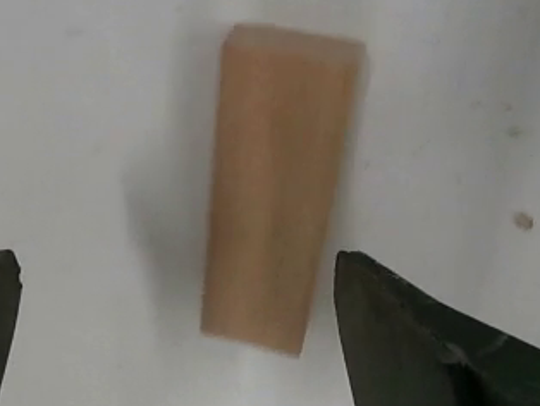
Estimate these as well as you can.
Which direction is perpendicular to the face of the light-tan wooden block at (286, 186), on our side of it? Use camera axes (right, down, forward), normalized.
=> [-0.11, 0.53, -0.84]
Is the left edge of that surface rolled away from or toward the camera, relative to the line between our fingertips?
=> Away
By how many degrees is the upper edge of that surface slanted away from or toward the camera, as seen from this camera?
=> 31 deg toward
